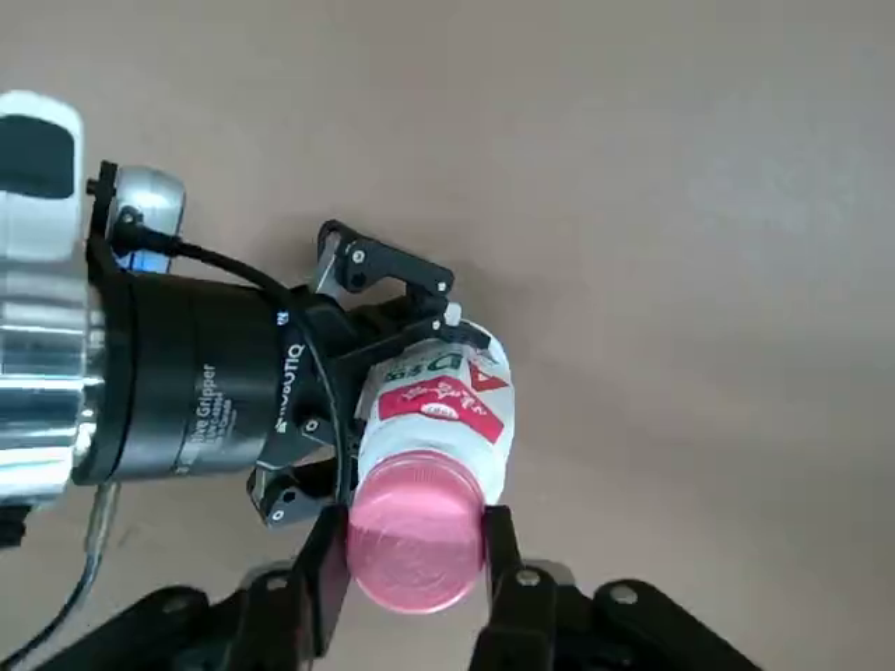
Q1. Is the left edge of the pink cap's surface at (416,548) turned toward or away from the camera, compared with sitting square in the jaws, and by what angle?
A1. 1 deg toward

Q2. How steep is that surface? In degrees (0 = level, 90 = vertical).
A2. 14 deg

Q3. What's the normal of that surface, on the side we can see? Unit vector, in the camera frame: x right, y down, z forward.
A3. [0.01, -0.05, -1.00]

